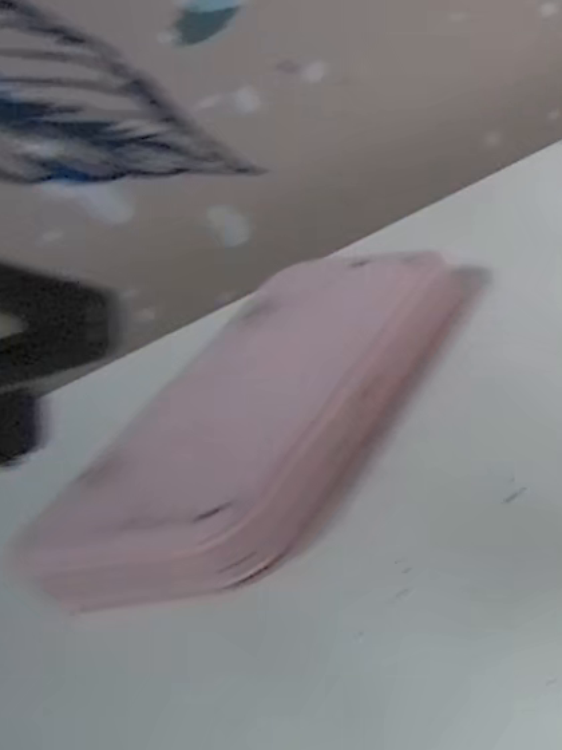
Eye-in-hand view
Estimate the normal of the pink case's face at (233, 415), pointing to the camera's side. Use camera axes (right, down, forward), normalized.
[-0.40, -0.76, -0.51]
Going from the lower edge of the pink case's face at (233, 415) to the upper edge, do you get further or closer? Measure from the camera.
Further
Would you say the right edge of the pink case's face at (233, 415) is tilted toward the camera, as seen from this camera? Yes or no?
Yes
